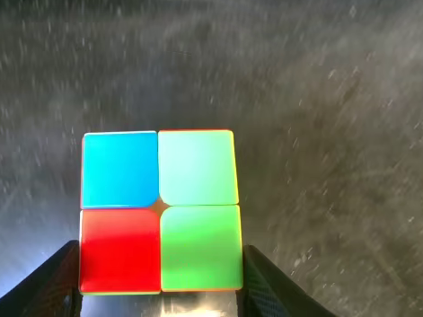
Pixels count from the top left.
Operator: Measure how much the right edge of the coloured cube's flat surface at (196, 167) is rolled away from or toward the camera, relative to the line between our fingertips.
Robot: away from the camera by 1 degree
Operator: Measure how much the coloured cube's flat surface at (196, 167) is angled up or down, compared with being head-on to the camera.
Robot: up by 9 degrees
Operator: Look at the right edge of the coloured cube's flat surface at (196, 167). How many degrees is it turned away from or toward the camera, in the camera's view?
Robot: away from the camera by 7 degrees
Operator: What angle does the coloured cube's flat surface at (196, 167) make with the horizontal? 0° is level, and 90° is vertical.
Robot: 1 degree
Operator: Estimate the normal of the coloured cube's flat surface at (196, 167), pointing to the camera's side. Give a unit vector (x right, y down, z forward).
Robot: x=0.18, y=-0.18, z=-0.97
